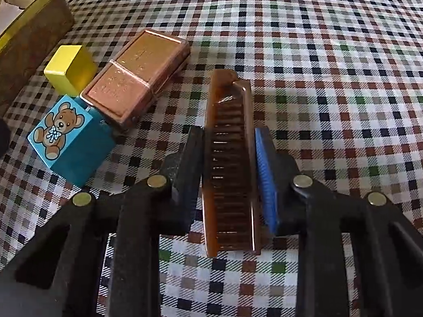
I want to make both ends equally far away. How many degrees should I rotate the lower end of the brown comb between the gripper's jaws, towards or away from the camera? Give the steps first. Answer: Ends: lower 233,256; upper 227,69
Axis, upper to lower (right, down, forward): [0.00, 0.96, -0.27]
Result: Turn it away from the camera by 17°.
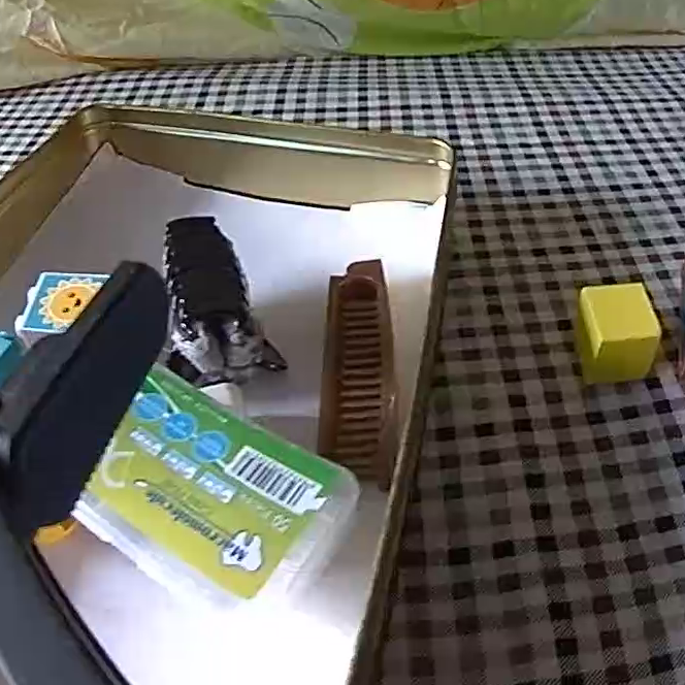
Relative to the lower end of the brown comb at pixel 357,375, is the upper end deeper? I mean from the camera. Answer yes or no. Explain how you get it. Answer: Ends: upper 357,260; lower 359,489
Axis, lower to upper (right, down, forward): [0.02, -0.77, 0.64]
Result: Yes.
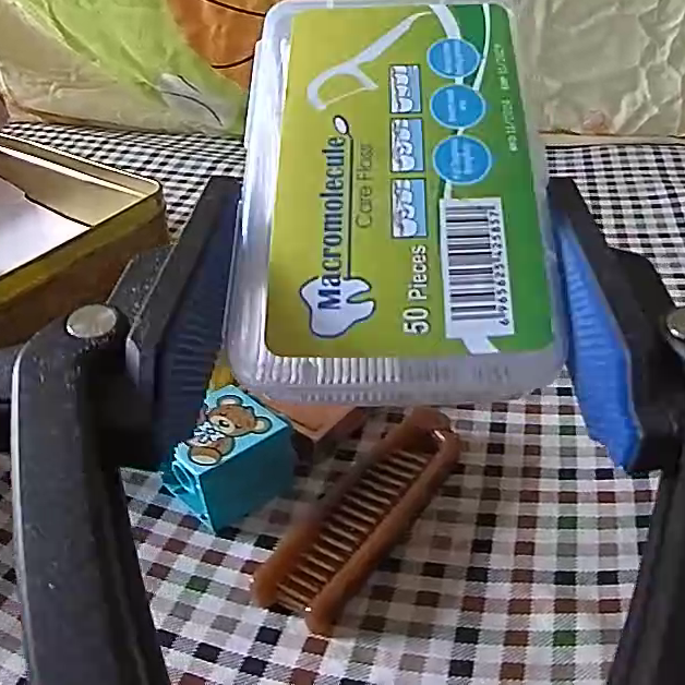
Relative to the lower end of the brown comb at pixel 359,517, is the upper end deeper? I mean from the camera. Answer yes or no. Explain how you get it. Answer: Ends: upper 445,416; lower 267,611
Axis, lower to upper (right, down, forward): [0.56, -0.51, 0.65]
Result: Yes.
